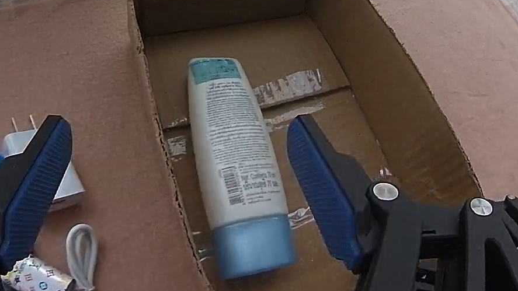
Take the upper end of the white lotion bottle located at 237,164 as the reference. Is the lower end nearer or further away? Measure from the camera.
nearer

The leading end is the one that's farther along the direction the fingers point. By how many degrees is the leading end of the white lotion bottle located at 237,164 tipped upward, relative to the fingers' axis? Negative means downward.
32

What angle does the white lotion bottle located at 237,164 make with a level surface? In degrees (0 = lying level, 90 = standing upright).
2°

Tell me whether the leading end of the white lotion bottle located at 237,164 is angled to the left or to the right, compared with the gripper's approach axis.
left

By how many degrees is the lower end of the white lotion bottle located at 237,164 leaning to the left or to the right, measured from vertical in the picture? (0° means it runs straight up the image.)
right by 13°

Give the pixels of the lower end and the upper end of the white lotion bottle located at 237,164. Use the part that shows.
261,272 and 211,54

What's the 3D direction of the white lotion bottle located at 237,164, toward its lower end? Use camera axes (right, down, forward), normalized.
x=0.25, y=0.90, z=-0.34

